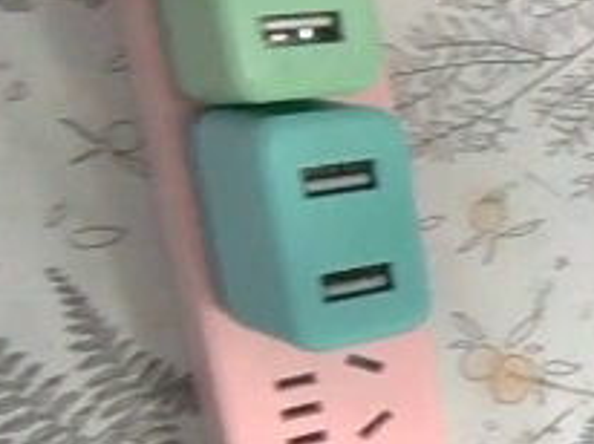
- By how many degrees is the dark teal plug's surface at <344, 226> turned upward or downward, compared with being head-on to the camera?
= downward by 5 deg
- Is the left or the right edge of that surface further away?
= the right edge
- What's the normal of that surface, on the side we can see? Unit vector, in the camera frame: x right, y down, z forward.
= x=0.29, y=0.08, z=-0.95
